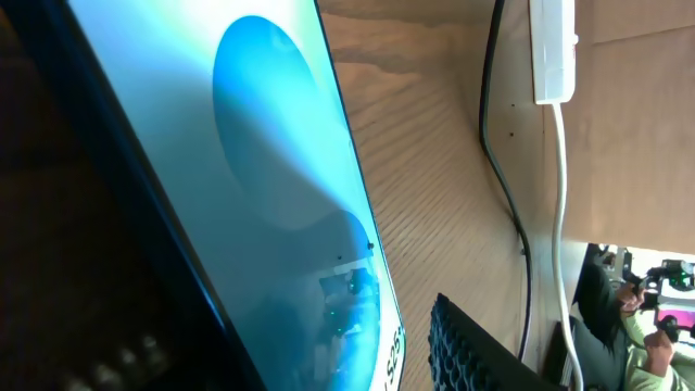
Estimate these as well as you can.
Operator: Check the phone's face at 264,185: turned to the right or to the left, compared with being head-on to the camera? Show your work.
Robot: Normal (right, down, forward): [0.81, -0.05, -0.58]
Result: Right
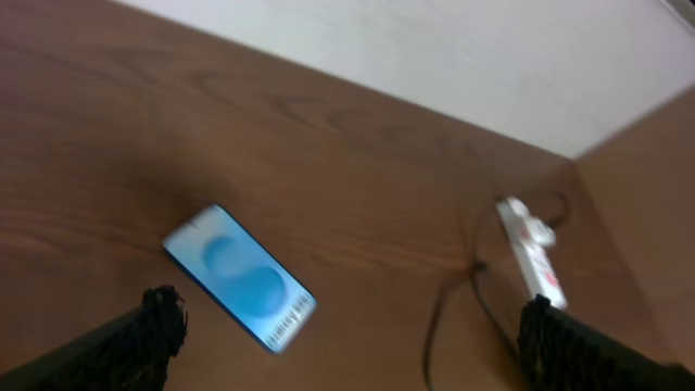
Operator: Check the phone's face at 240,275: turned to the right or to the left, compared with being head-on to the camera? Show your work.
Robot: Normal (right, down, forward): [0.50, -0.45, -0.74]
Result: Right
